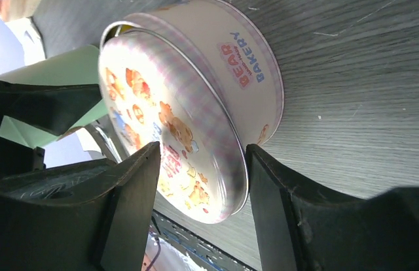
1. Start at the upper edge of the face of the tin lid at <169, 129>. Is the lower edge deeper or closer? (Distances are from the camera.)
deeper
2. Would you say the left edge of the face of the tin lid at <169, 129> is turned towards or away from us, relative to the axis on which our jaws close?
away from us
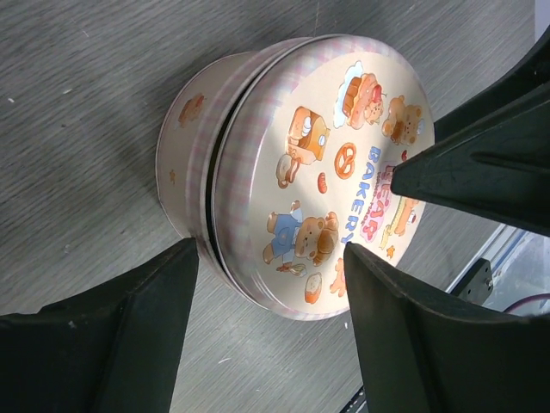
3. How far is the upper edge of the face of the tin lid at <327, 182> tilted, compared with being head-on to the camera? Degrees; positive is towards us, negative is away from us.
14
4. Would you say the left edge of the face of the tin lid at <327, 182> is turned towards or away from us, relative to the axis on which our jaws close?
towards us
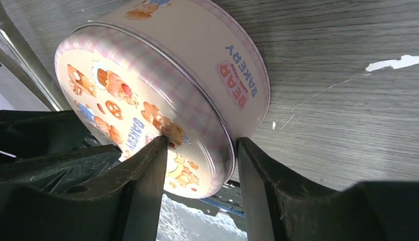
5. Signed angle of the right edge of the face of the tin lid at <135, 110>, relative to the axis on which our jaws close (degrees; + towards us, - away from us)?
31
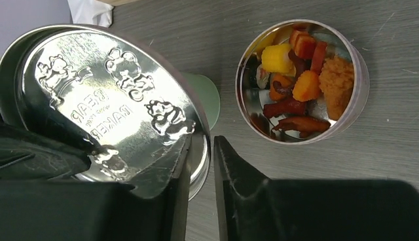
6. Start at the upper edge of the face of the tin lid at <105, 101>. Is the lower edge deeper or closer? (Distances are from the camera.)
deeper
